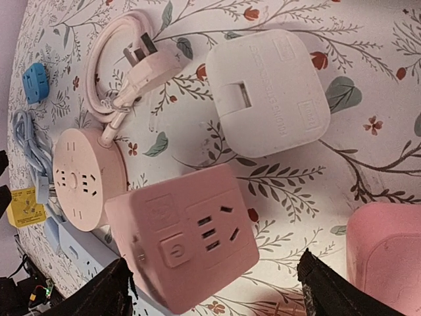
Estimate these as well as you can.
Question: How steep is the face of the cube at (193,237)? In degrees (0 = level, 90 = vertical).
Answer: 66°

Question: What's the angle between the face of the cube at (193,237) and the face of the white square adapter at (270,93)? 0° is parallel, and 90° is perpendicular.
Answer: 48°

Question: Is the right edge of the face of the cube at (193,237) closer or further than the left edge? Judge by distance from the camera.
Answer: further

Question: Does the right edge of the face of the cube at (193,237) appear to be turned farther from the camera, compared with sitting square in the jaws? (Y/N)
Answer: Y

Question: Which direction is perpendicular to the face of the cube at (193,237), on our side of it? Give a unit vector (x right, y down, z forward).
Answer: [0.59, -0.24, -0.77]

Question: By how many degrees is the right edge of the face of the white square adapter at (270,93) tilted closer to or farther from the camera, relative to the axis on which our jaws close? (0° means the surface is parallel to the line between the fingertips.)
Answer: 8° closer to the camera

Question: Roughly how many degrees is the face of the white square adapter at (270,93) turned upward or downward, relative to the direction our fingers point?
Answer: 25° upward

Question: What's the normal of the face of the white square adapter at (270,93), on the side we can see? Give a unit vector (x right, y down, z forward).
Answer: [-0.16, 0.01, -0.99]

